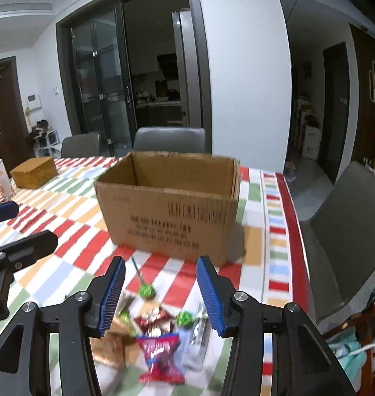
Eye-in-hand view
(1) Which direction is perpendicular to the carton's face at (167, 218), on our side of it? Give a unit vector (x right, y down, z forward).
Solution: (-0.26, 0.55, -0.80)
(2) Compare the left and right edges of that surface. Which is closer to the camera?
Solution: the right edge
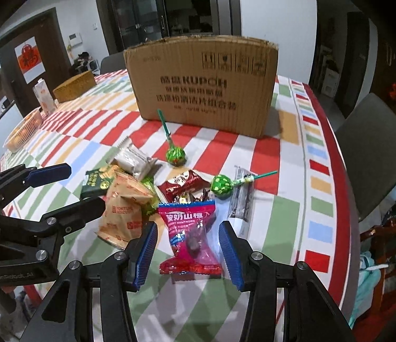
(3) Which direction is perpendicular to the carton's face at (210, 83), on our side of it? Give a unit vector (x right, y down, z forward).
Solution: (-0.36, 0.75, -0.55)
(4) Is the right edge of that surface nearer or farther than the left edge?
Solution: nearer
